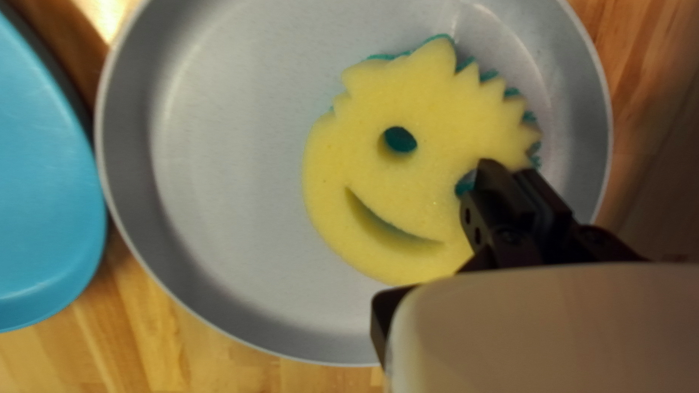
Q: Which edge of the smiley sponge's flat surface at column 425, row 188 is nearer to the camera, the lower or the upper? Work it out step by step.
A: Normal (right, down, forward): (-0.15, 0.35, -0.93)
Result: The upper edge.
